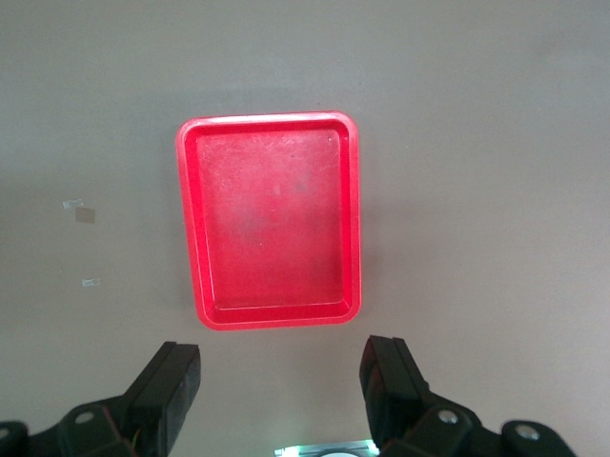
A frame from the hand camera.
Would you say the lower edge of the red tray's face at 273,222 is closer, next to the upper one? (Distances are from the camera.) no
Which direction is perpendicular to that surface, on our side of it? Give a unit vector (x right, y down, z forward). x=0.03, y=0.22, z=-0.97
